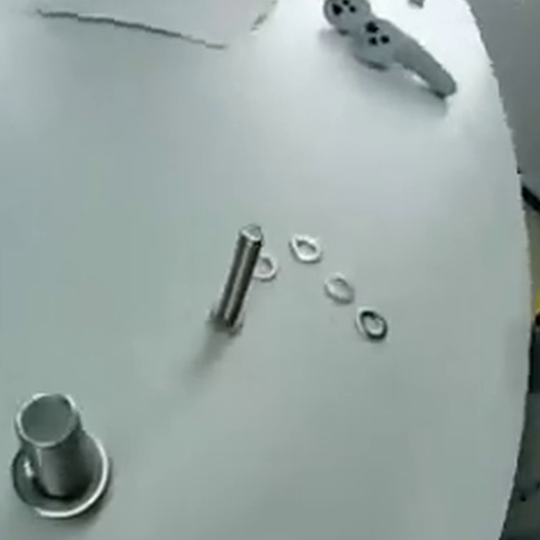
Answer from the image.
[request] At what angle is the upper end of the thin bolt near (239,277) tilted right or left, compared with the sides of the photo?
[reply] right by 17 degrees
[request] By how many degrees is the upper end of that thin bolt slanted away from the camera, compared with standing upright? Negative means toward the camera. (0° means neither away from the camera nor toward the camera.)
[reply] 0
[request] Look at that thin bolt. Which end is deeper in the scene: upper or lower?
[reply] lower
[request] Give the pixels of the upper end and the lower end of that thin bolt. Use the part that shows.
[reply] (255,225) and (223,329)
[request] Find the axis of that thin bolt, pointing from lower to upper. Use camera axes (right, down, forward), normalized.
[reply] (0.26, -0.65, -0.72)
